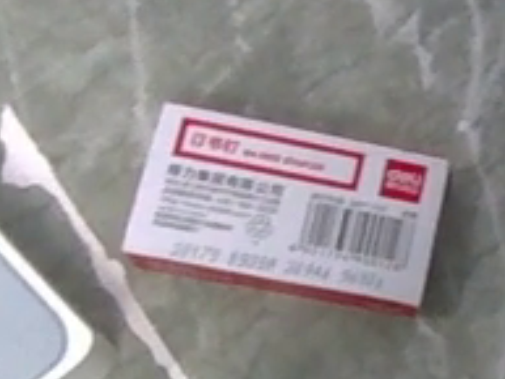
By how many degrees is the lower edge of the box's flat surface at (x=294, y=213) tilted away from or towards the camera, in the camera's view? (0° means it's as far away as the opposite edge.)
16 degrees towards the camera.
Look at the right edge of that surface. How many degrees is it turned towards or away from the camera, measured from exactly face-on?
5 degrees towards the camera.
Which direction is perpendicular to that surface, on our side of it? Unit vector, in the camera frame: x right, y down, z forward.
[-0.12, -0.29, -0.95]
